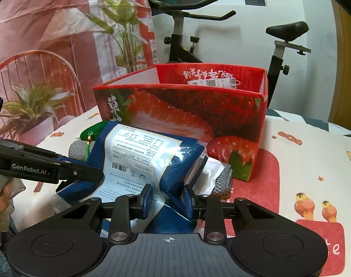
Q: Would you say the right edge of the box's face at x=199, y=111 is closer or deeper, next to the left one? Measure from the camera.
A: closer
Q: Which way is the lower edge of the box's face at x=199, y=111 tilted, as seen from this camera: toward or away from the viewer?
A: away
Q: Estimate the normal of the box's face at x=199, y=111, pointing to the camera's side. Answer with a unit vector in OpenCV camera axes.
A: [-0.50, 0.51, -0.70]
